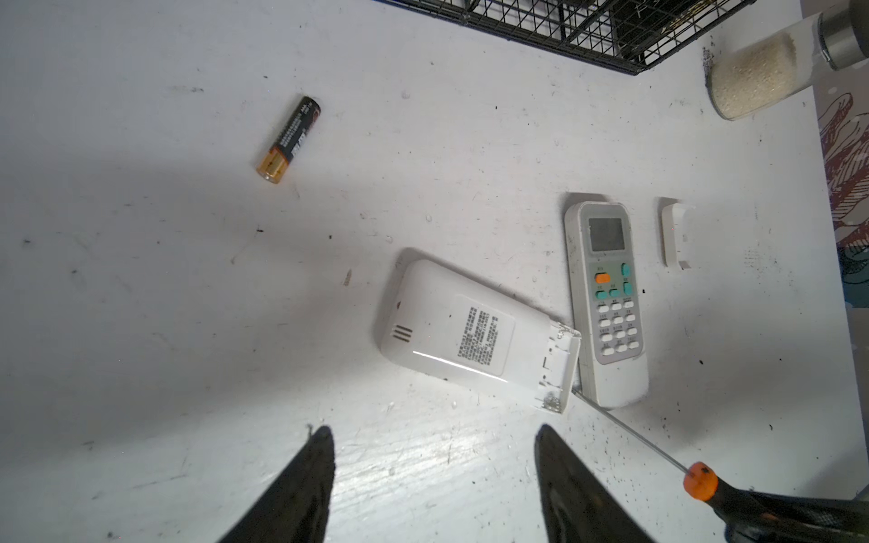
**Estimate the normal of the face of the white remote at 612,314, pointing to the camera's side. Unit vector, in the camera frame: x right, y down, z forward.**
[0.39, -0.06, -0.92]

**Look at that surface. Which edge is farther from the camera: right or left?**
Right.

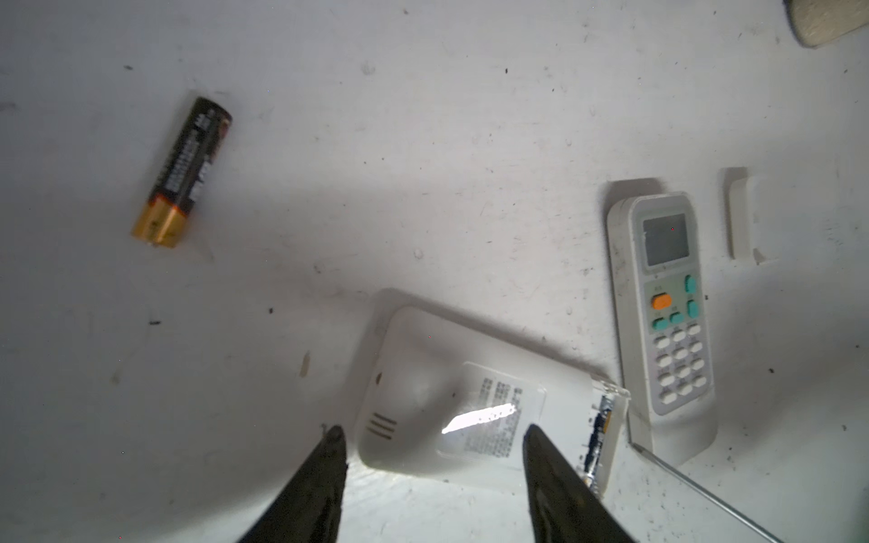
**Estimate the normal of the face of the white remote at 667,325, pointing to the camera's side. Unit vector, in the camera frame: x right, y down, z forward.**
[0.36, 0.02, -0.93]

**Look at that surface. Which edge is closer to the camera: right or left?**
Left.

